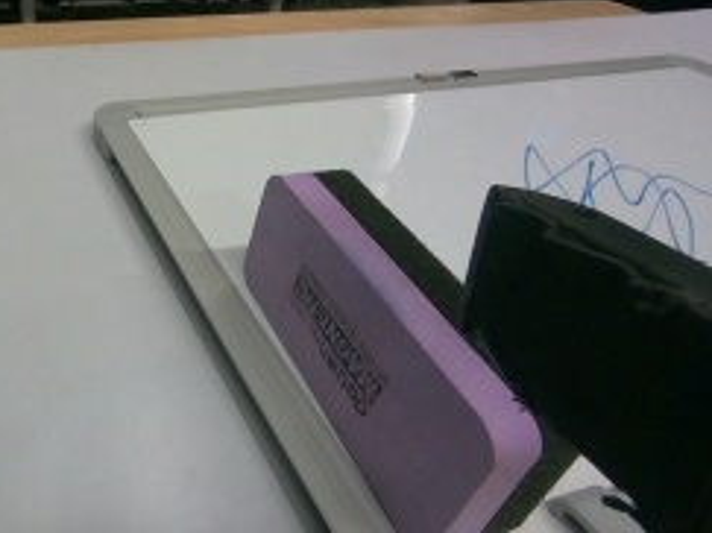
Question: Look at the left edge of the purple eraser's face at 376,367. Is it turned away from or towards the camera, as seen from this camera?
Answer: away from the camera

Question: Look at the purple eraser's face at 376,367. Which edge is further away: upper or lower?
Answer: the lower edge

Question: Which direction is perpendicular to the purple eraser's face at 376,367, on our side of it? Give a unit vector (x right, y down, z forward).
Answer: (-0.79, 0.09, -0.61)

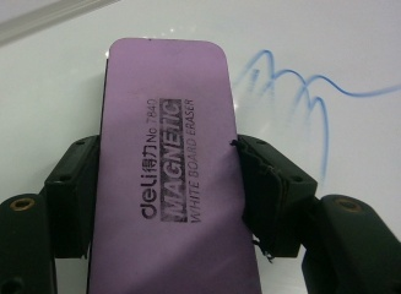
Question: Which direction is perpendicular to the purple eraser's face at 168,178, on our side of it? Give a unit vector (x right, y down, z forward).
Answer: (0.24, -0.38, -0.89)

